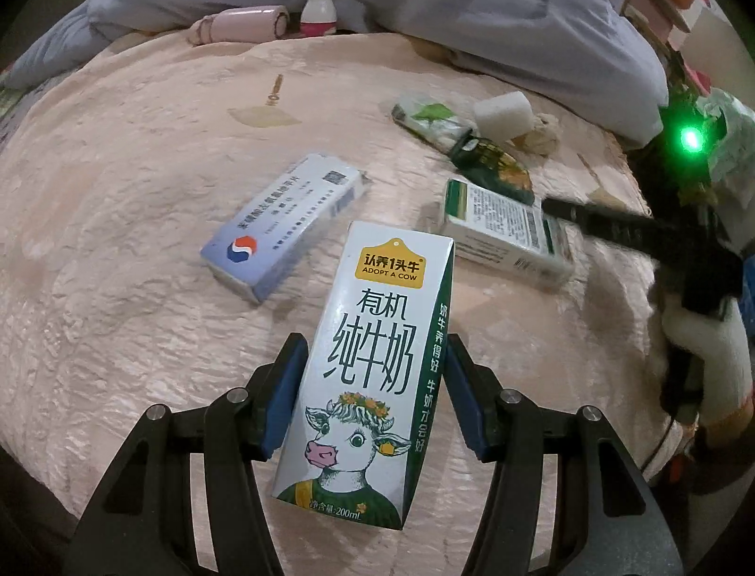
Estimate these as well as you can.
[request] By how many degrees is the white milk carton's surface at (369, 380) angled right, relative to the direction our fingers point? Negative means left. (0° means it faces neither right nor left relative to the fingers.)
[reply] -4
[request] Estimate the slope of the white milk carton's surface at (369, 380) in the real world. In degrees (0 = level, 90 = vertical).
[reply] 11°.
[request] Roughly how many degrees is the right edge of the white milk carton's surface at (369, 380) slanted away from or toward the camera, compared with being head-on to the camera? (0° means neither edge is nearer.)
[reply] Toward the camera by 3°.
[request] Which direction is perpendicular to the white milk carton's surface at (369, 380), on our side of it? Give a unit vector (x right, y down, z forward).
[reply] (-0.02, -0.39, -0.92)
